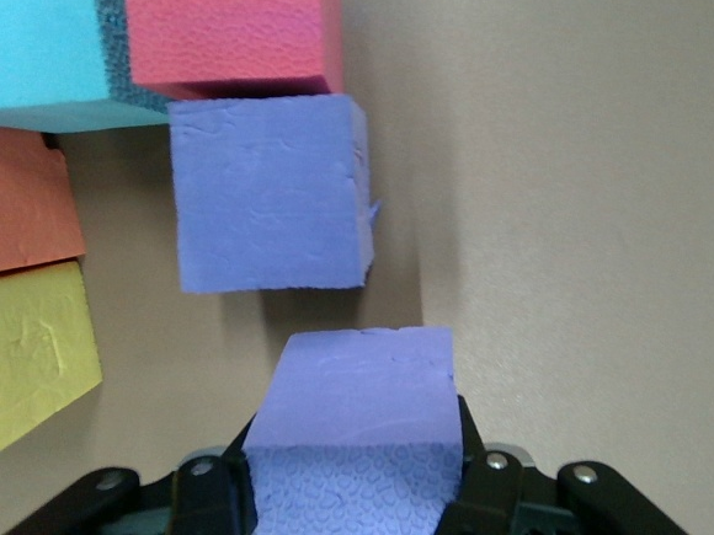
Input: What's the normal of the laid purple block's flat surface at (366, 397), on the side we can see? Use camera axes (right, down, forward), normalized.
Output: [-0.08, -0.93, -0.36]
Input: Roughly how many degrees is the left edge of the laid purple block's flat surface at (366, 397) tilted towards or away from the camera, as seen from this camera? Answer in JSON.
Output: {"direction": "away", "degrees": 8}
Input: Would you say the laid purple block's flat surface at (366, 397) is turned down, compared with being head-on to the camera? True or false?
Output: false
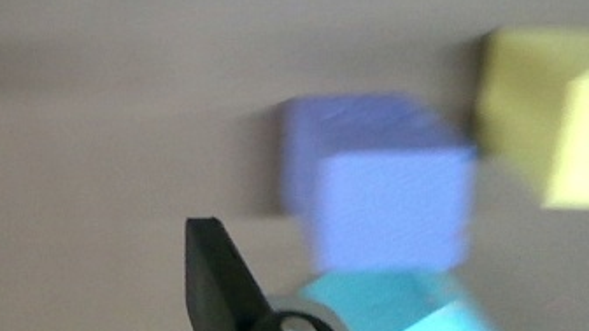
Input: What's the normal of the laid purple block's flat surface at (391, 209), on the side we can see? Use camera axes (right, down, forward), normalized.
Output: [0.24, 0.45, -0.86]
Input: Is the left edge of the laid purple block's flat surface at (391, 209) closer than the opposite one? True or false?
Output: true
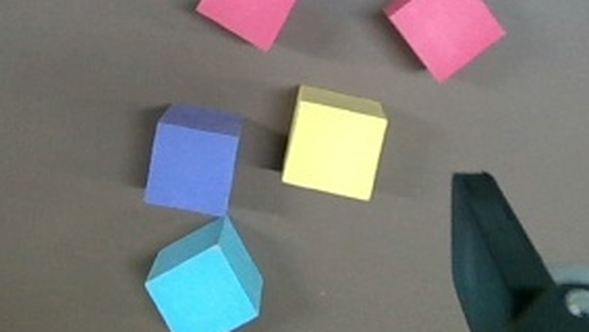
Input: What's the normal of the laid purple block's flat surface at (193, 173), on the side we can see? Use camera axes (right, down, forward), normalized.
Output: [-0.03, 0.26, -0.97]
